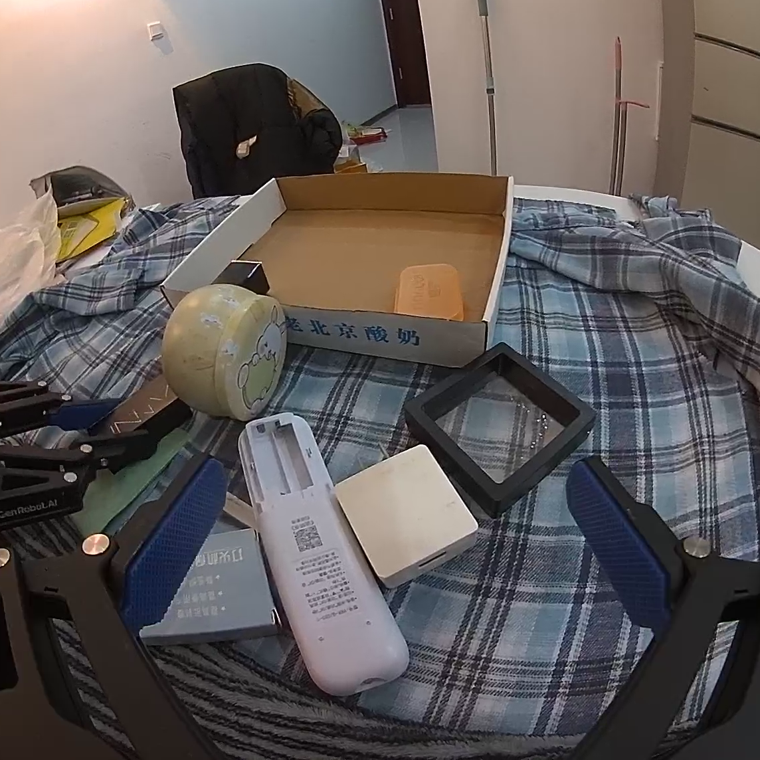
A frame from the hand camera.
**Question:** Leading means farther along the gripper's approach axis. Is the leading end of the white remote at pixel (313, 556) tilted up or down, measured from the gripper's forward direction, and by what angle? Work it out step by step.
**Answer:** Ends: upper (267, 417); lower (371, 688)
Axis, lower to upper (right, down, forward): (-0.39, -0.61, 0.69)
Fingers: (0.03, -0.35, 0.94)
Result: up by 22 degrees

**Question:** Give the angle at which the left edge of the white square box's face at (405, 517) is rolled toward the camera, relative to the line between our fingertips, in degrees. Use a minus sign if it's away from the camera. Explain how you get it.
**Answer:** Normal (right, down, forward): (-0.17, -0.65, -0.74)
Line between the fingertips: (1.00, 0.00, -0.03)
Result: -9

